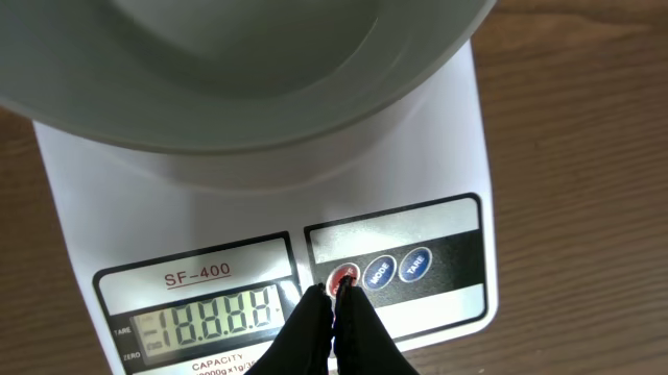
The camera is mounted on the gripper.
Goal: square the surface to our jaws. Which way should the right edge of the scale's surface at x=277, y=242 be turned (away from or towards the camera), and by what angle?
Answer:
turn it towards the camera by 8 degrees
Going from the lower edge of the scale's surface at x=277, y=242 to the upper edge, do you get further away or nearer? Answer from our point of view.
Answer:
nearer
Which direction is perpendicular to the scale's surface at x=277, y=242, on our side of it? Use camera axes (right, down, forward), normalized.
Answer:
x=0.14, y=0.16, z=-0.98
